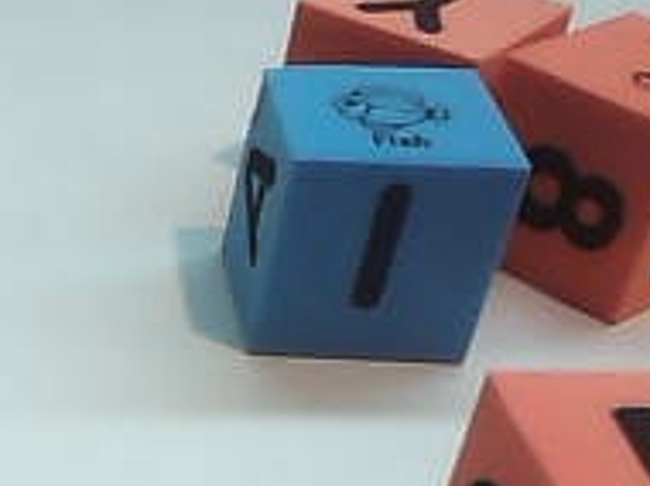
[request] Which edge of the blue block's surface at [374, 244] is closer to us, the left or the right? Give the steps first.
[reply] Normal (right, down, forward): (0.16, 0.50, -0.85)
Result: left
